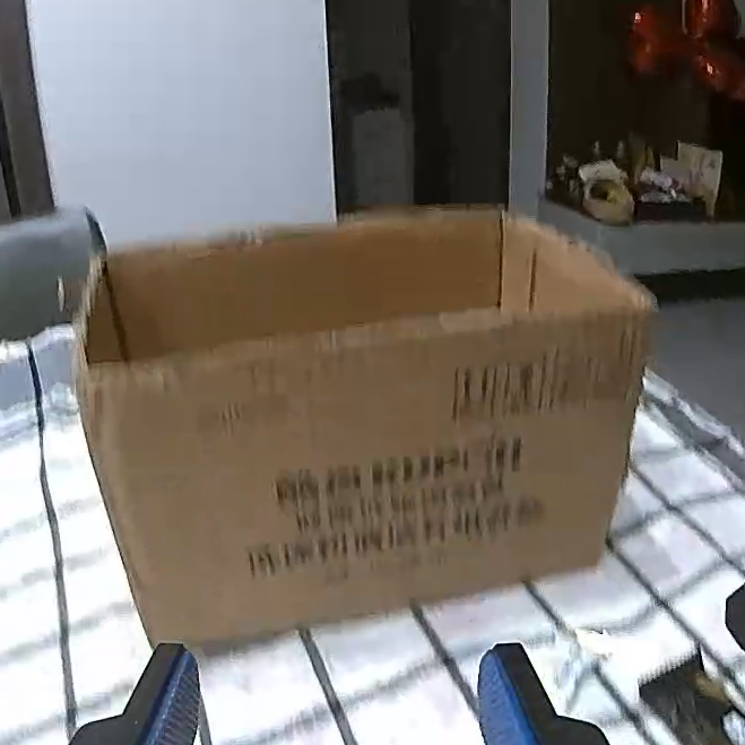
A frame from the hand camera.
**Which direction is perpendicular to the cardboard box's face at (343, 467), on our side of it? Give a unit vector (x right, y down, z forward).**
[0.27, 0.47, -0.84]

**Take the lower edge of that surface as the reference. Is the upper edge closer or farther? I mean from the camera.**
Closer

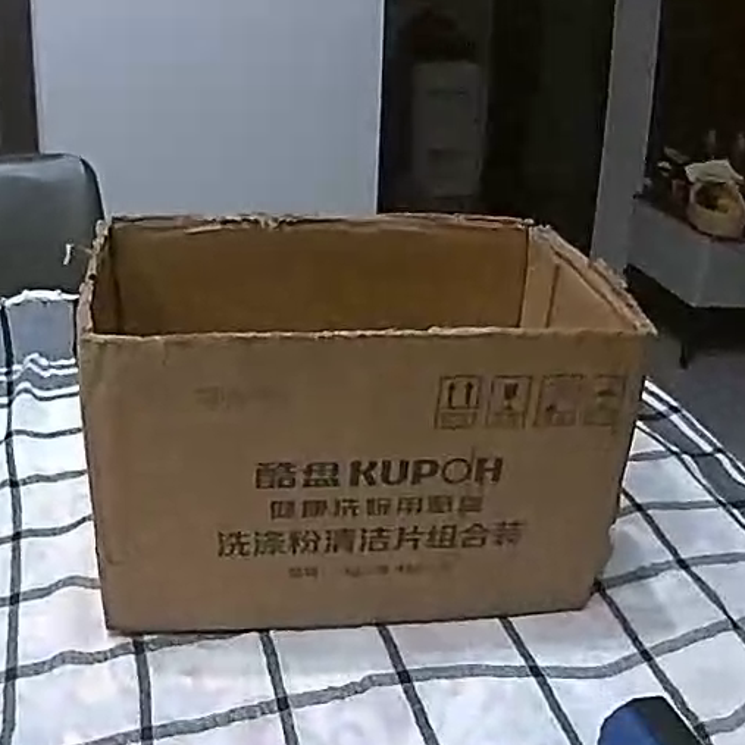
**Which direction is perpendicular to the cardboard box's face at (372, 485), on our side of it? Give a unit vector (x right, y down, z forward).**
[0.17, 0.47, -0.86]

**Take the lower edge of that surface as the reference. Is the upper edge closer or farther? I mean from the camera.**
Closer

